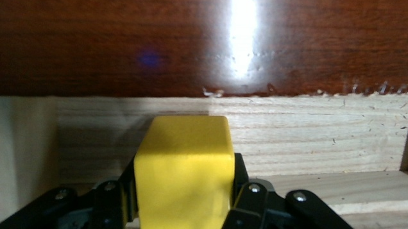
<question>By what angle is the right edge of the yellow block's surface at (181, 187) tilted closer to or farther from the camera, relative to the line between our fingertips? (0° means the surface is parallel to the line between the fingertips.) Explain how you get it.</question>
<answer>Normal (right, down, forward): x=0.02, y=0.35, z=-0.94
Line between the fingertips: x=1.00, y=-0.01, z=-0.01
Result: farther from the camera by 1 degree</answer>
